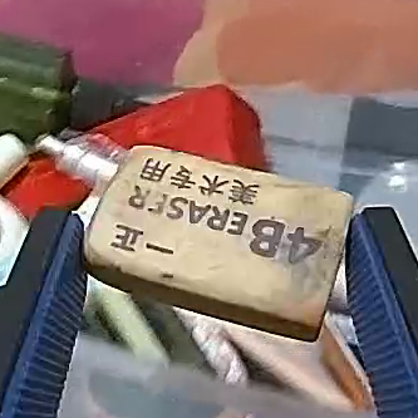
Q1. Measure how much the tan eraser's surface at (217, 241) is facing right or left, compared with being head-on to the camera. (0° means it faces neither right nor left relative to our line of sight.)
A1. 3 degrees left.

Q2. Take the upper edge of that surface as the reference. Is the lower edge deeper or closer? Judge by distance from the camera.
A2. Closer.

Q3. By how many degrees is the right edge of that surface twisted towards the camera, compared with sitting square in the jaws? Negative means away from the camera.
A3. 4

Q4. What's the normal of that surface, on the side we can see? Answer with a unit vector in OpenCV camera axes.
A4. (-0.06, -0.48, -0.88)

